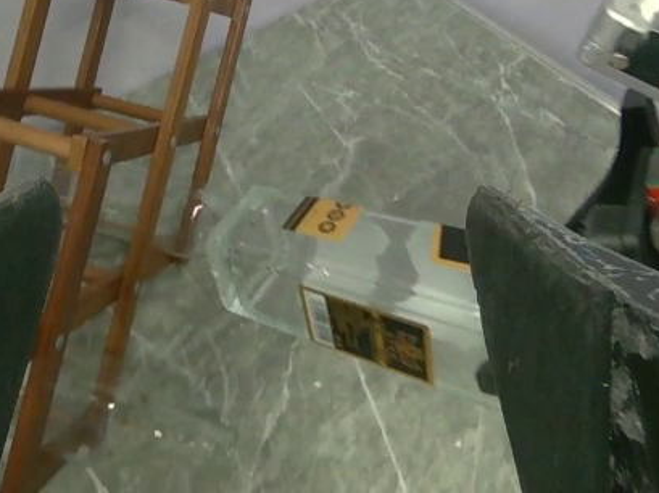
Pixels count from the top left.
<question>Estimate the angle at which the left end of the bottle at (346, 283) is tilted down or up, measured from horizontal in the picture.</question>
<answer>Up by 24 deg</answer>
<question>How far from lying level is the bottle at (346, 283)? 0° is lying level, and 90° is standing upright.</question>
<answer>16 deg</answer>
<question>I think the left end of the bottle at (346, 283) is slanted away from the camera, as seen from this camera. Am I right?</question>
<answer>Yes</answer>
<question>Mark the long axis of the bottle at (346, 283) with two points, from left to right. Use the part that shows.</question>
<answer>(193, 215) and (512, 356)</answer>
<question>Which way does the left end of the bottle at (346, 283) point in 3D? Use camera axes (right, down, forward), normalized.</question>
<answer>(-0.82, -0.33, 0.46)</answer>
